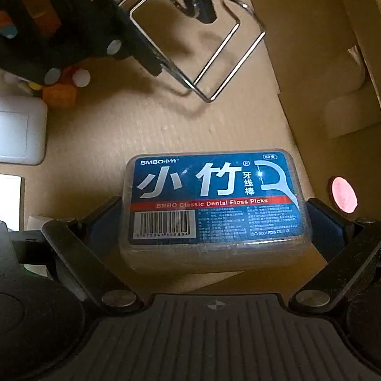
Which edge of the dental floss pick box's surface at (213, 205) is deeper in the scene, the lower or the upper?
the upper edge
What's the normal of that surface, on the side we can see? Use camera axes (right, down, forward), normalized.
(-0.05, -0.59, -0.80)
